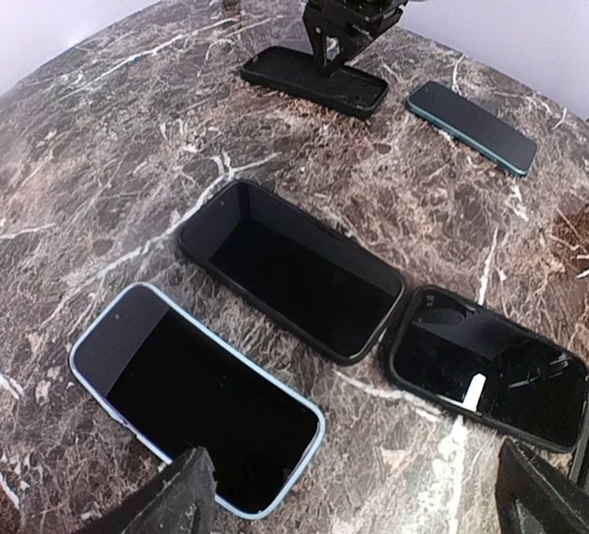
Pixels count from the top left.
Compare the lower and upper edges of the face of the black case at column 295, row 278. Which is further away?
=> The upper edge.
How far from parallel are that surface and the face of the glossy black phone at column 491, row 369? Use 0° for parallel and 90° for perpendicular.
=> 2 degrees.
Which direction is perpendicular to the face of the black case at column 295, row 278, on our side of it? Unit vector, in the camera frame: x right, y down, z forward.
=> x=0.06, y=-0.50, z=-0.87
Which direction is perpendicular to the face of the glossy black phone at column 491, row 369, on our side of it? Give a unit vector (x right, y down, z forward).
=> x=0.06, y=-0.47, z=-0.88
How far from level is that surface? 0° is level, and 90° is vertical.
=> 2 degrees.
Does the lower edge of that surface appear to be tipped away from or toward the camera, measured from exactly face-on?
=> Toward the camera.
